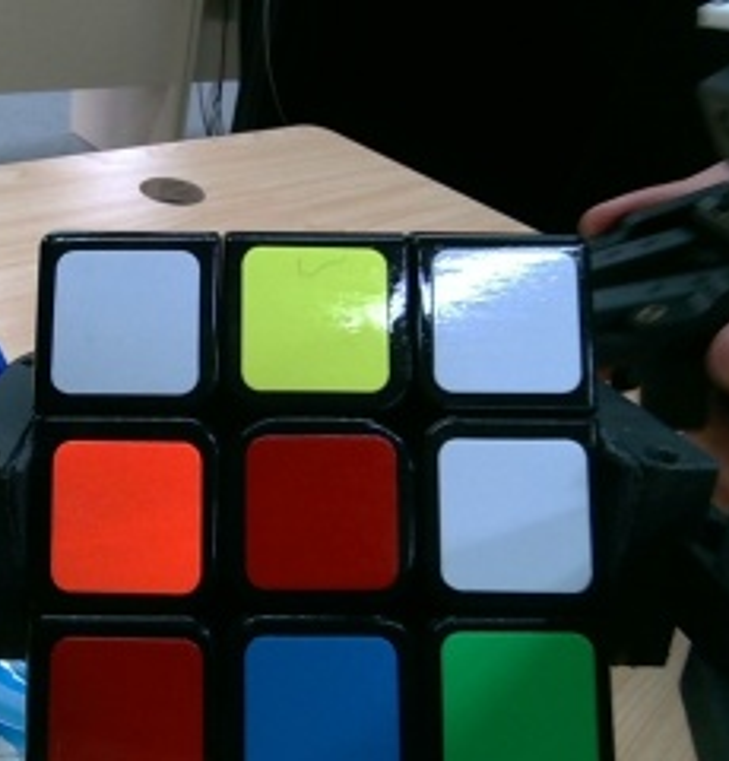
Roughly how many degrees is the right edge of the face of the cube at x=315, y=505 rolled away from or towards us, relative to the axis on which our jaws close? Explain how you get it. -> Normal (right, down, forward): (0.17, -0.15, -0.97)
Line between the fingertips: (0.98, 0.00, 0.21)
Result: Towards by 2°
